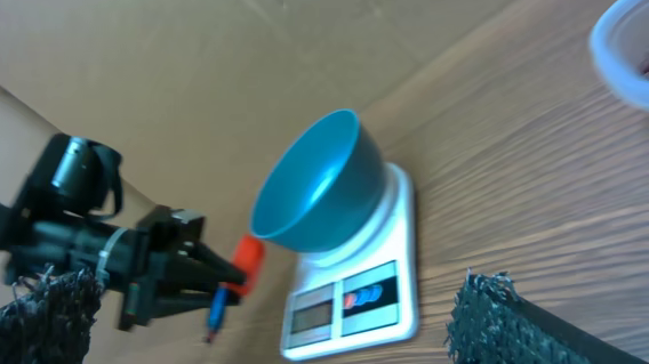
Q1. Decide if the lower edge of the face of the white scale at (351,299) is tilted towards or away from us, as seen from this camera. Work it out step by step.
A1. Normal (right, down, forward): (-0.72, -0.50, -0.48)
Result: Towards

